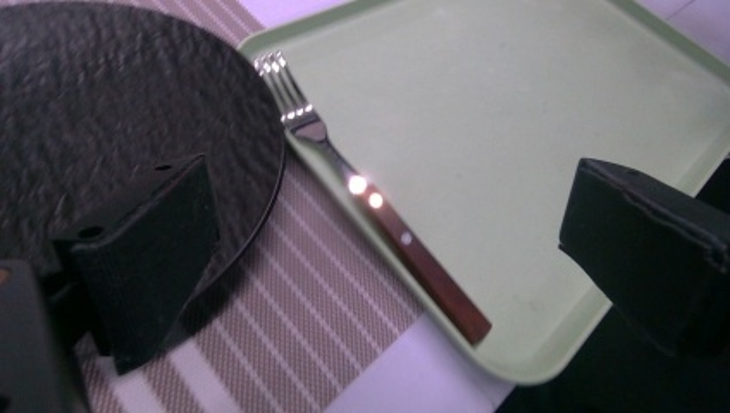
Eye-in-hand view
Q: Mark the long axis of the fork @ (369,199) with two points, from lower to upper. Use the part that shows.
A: (483,338) and (254,60)
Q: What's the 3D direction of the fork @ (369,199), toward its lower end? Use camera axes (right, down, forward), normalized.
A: (0.61, 0.75, -0.26)
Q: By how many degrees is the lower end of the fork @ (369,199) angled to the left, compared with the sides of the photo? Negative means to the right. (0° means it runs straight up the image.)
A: -39
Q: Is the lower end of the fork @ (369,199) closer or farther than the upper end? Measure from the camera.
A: closer
